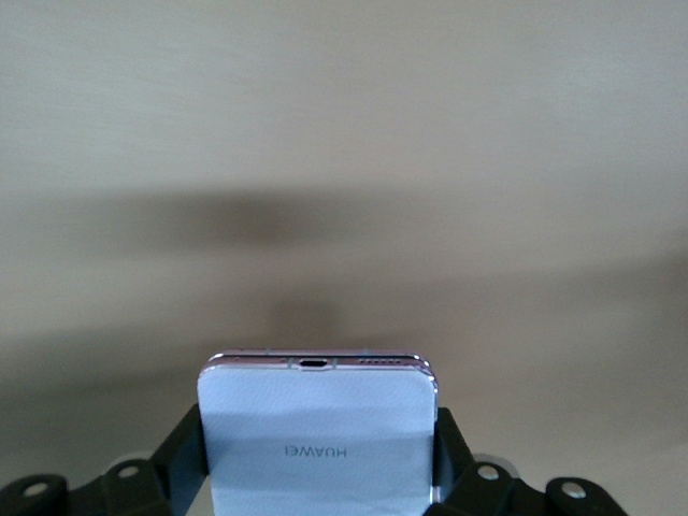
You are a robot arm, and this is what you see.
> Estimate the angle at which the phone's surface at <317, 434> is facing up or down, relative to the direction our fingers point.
down by 7 degrees
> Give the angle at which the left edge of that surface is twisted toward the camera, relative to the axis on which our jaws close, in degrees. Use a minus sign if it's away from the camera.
-2
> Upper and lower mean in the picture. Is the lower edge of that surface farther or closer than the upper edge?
farther
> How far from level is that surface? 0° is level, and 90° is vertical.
20 degrees
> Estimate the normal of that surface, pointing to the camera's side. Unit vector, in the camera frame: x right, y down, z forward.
x=-0.04, y=0.20, z=-0.98
